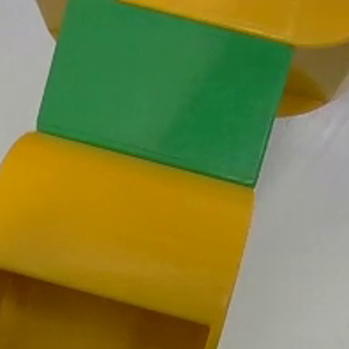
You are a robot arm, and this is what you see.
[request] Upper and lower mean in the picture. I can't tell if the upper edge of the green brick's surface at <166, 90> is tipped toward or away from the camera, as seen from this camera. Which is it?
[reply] away
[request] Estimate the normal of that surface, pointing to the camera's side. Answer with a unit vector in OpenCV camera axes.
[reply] x=0.04, y=-0.30, z=-0.95
